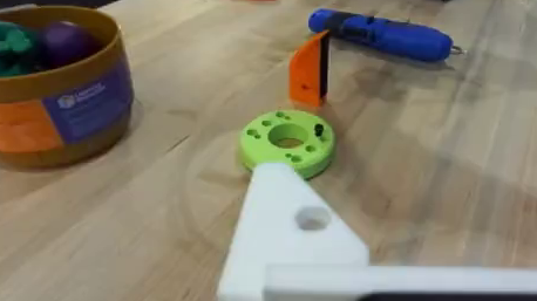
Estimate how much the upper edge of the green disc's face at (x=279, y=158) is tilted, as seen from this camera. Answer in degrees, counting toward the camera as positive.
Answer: -47
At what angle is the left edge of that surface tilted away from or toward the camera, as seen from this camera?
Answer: 3 degrees away
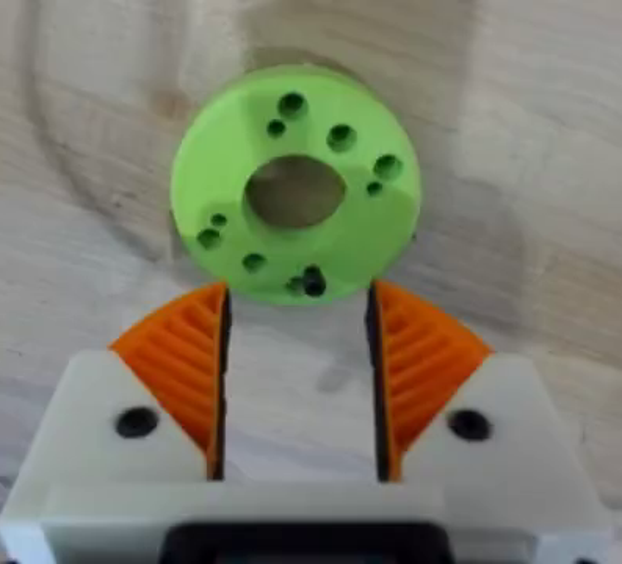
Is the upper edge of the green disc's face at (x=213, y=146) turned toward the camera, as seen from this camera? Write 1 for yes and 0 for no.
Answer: 1
